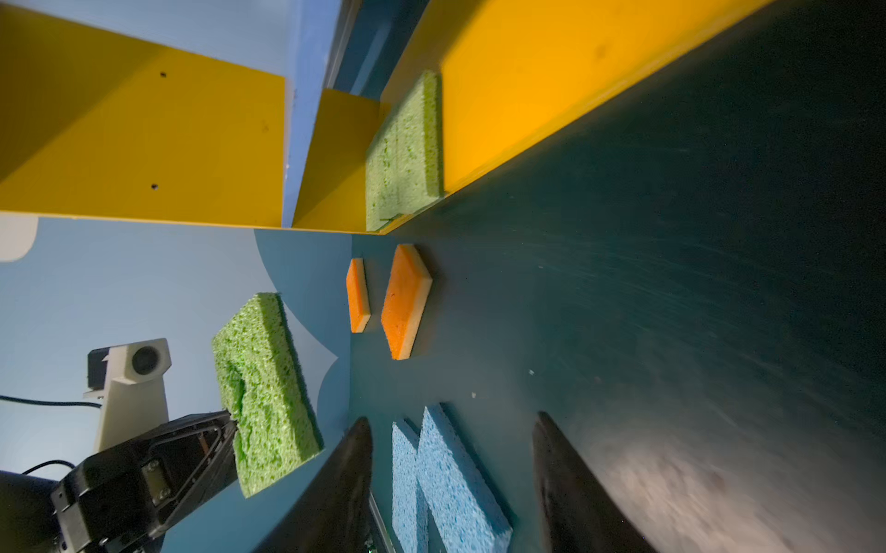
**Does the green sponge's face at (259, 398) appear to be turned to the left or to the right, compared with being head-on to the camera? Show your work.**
Normal (right, down, forward): [-0.50, -0.03, -0.86]
Result: left

